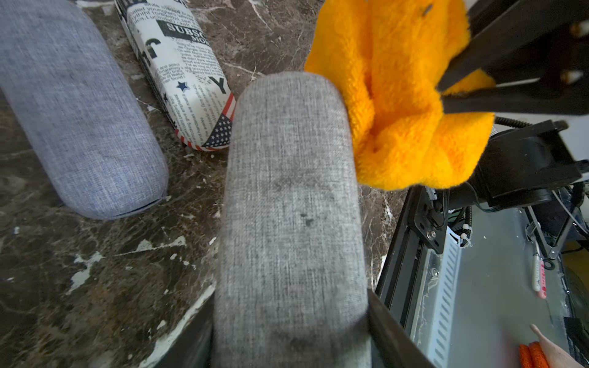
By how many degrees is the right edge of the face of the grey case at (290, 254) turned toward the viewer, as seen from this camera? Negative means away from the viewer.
-3
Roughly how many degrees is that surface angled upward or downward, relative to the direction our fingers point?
up by 45°
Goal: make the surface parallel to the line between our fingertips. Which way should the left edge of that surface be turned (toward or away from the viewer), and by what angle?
turn it away from the viewer by 3°
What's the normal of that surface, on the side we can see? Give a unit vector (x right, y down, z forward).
(0.07, -0.31, -0.95)
